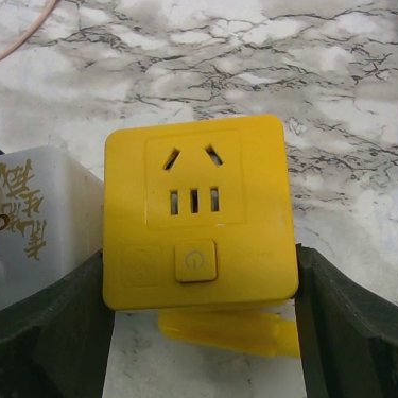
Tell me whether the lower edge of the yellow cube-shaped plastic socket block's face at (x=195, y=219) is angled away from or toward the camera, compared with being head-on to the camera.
Toward the camera
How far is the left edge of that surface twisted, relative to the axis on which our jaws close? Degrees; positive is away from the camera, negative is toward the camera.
5
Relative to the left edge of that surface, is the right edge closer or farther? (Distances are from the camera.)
Closer
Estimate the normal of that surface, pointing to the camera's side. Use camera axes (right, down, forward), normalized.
[-0.18, -0.29, -0.94]
